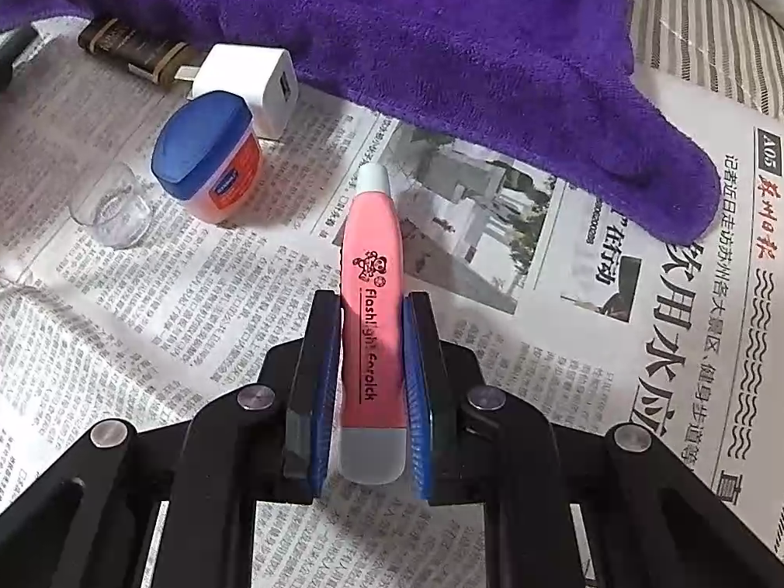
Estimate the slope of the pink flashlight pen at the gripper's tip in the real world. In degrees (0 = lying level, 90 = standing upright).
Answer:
3 degrees
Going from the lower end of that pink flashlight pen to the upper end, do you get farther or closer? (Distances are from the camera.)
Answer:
farther
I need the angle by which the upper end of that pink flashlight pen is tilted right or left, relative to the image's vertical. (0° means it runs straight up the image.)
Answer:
0 degrees
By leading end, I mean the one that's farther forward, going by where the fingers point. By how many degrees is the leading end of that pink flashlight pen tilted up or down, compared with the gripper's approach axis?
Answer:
up by 41 degrees
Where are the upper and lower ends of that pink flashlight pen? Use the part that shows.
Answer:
column 371, row 163 and column 373, row 484
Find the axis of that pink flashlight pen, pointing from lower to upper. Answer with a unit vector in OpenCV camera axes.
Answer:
[-0.03, -0.93, 0.37]
